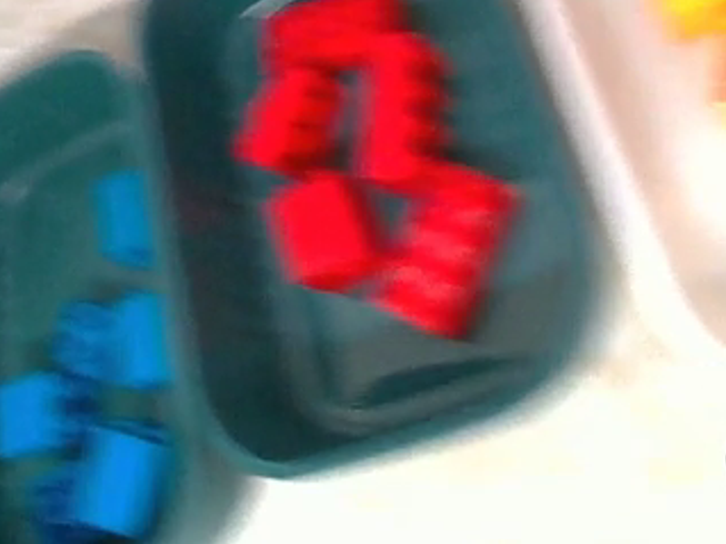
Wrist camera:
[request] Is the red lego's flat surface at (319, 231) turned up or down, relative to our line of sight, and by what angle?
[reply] 13° up
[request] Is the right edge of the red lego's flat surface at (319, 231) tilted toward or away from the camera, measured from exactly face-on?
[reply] toward
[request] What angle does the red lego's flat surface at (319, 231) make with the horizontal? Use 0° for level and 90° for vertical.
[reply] 2°
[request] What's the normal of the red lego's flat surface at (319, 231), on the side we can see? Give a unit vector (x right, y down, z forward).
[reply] [-0.41, -0.15, -0.90]
